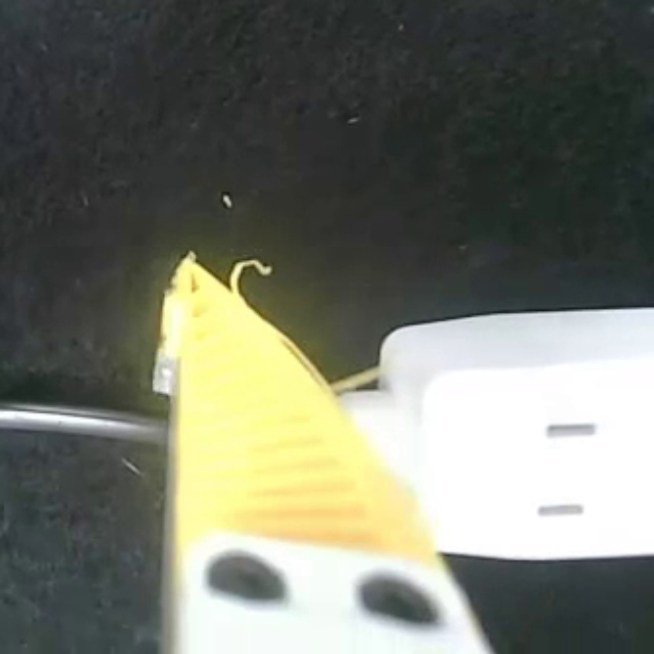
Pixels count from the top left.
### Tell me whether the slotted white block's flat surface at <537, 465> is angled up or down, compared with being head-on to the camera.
Down.

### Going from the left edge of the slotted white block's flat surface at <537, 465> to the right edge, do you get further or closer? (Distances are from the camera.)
Further.

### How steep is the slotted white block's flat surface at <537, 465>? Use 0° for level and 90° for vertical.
10 degrees.

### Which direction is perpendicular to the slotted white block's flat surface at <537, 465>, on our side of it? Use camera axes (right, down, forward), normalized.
(0.16, 0.30, -0.94)

